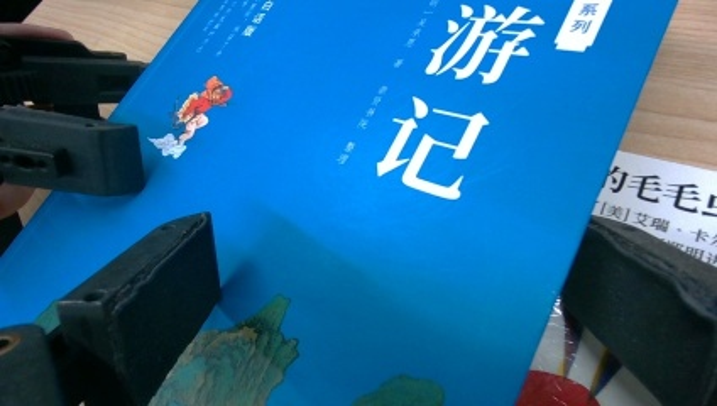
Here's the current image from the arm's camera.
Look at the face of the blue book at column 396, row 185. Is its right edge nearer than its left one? Yes.
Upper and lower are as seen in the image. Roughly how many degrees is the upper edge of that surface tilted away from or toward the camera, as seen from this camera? Away from the camera by 27°.
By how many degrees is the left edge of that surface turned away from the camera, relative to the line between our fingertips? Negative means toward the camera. 21
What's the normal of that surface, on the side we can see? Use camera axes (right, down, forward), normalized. (-0.35, -0.40, -0.85)
